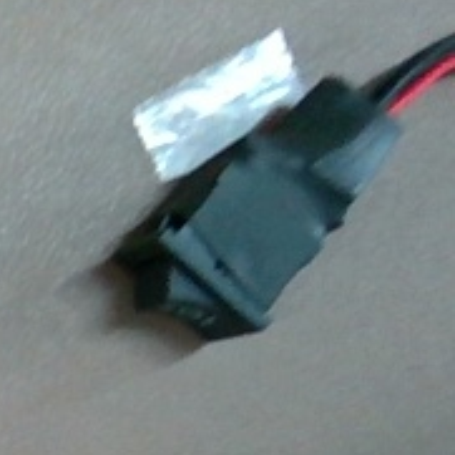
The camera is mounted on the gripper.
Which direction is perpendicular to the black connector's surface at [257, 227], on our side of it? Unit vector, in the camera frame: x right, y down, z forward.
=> x=0.47, y=-0.16, z=-0.87
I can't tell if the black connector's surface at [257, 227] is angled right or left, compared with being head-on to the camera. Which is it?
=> right
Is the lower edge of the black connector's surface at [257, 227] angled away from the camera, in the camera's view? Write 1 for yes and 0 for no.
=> 0
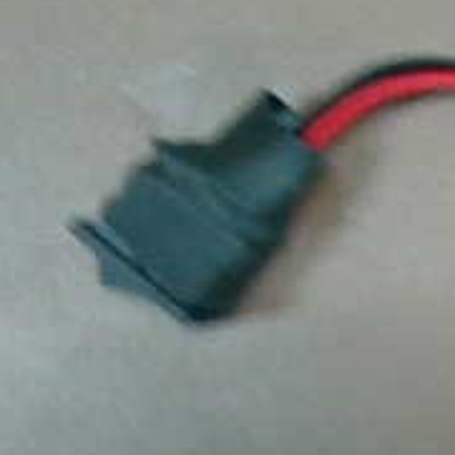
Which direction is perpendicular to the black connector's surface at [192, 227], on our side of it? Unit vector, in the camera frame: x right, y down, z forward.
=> x=-0.40, y=0.04, z=-0.91
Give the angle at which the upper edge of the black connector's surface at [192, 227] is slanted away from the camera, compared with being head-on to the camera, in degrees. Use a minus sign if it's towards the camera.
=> -2
